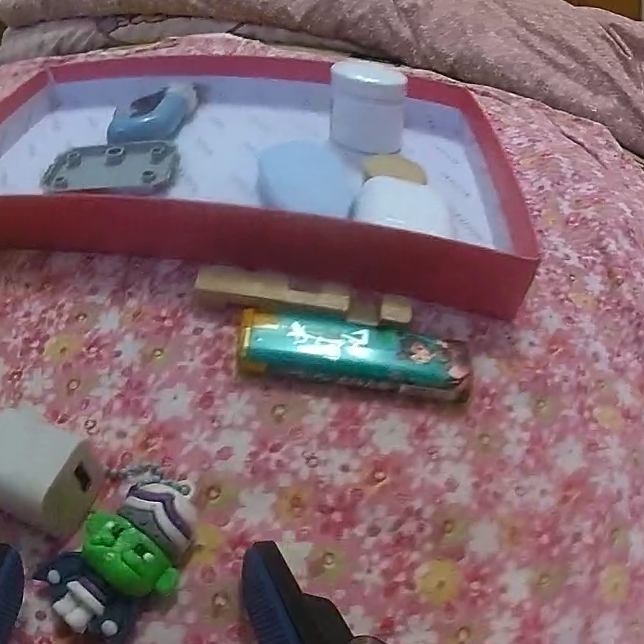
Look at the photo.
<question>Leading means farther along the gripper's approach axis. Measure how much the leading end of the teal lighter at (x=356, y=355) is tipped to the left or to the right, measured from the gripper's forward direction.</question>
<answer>71 degrees left</answer>
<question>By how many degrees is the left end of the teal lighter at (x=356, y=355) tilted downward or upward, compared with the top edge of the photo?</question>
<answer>9 degrees up</answer>
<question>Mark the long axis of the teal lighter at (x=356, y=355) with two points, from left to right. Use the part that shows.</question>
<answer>(x=238, y=338) and (x=473, y=375)</answer>
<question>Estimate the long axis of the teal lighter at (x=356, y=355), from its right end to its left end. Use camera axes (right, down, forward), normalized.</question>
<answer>[-0.99, -0.12, -0.04]</answer>
